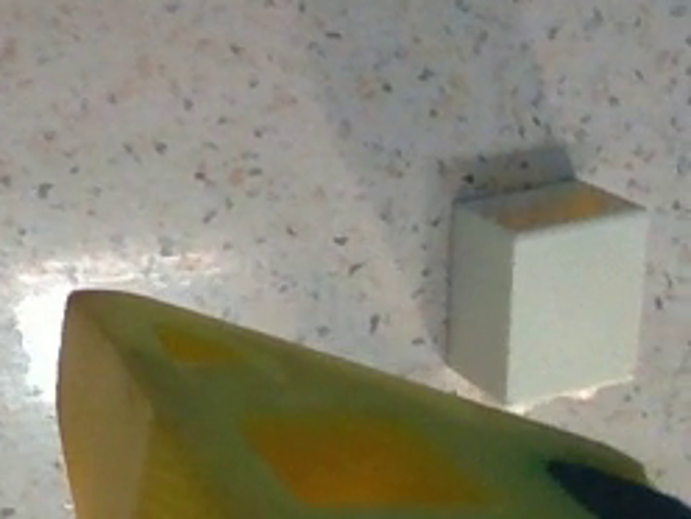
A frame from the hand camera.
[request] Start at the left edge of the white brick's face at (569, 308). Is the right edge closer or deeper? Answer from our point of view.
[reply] deeper
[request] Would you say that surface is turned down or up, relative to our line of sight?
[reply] down
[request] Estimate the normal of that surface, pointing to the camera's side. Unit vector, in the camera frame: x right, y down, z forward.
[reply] (0.58, 0.40, -0.71)
